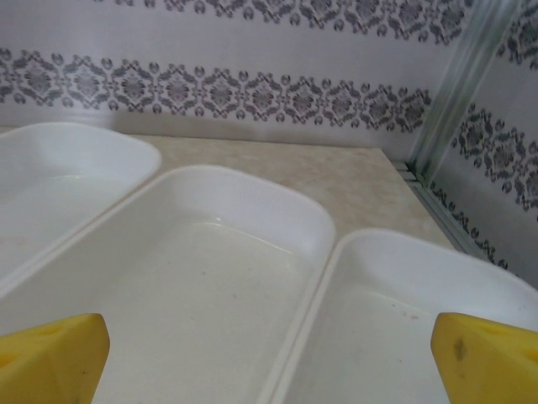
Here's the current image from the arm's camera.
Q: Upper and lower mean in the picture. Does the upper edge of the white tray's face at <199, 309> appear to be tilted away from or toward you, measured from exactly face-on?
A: away
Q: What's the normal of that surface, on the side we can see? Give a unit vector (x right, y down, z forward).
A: [0.12, -0.79, -0.61]
